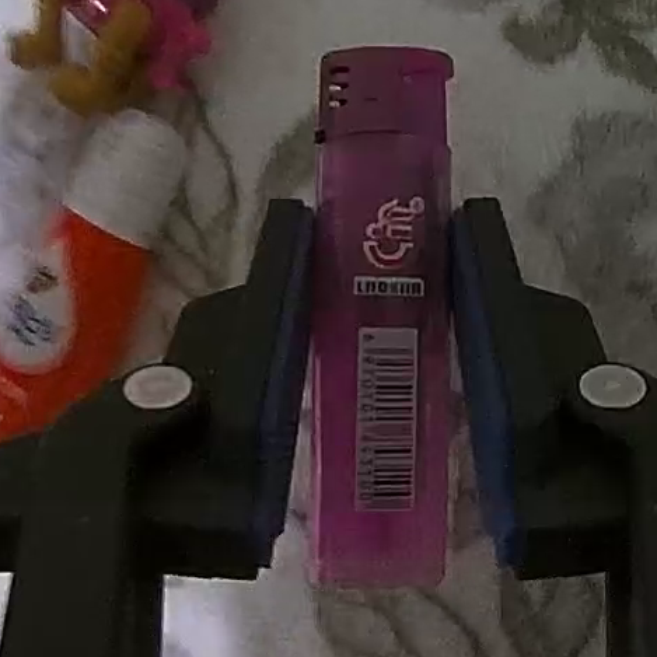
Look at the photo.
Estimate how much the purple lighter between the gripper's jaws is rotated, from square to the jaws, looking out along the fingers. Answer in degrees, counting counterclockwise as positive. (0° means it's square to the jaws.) 0
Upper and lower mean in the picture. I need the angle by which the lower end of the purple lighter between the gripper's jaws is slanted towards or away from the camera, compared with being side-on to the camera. Towards by 4 deg
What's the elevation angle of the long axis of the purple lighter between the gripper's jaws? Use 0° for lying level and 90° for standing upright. 0 deg
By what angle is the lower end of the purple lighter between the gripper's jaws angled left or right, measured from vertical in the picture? 0 deg
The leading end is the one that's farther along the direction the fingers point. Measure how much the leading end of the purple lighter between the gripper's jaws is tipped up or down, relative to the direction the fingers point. Up by 51 deg
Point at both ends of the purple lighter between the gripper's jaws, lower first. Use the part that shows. <385, 586> and <384, 46>
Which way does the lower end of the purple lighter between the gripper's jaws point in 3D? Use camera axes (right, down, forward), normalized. x=-0.01, y=1.00, z=-0.04
